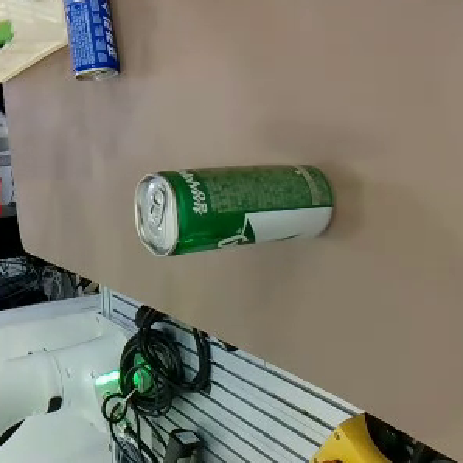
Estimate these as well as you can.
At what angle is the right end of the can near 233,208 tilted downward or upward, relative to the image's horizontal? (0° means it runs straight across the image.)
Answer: 4° upward
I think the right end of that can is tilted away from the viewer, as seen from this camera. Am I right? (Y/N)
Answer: Y
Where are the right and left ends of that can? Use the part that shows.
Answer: 332,202 and 135,216
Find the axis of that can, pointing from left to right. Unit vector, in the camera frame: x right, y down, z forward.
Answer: x=0.84, y=-0.09, z=0.53
